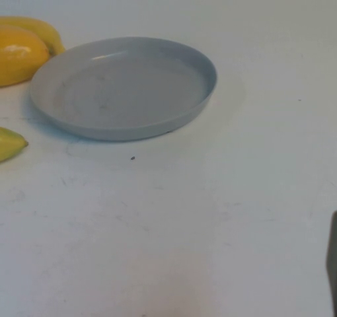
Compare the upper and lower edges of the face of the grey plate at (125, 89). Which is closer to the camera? lower
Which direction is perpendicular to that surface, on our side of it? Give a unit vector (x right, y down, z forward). x=-0.05, y=-0.75, z=-0.66
